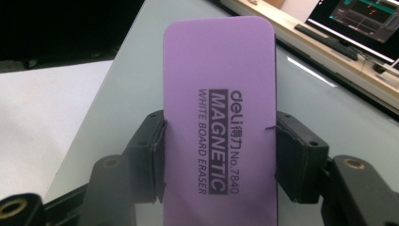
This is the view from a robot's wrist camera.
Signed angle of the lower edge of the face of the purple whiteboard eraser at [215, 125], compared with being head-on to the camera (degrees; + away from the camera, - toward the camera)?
4

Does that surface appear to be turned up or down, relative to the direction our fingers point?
Up.

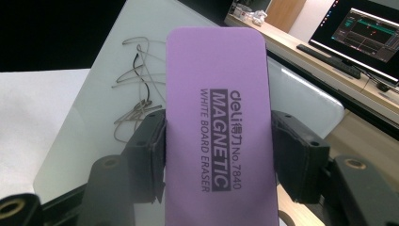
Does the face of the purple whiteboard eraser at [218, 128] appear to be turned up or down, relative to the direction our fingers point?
Up.

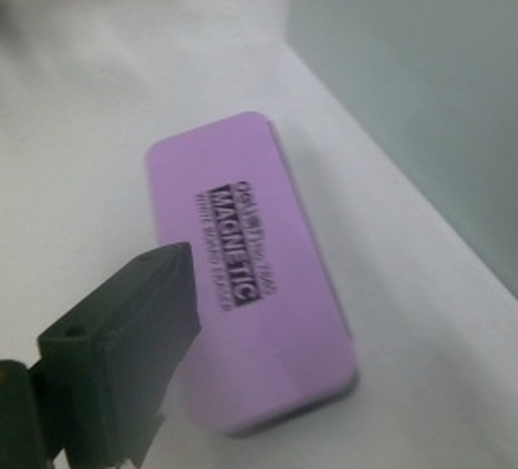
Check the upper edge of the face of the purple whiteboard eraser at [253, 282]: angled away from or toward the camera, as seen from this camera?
Away.

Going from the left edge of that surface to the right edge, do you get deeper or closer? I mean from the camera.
Closer.

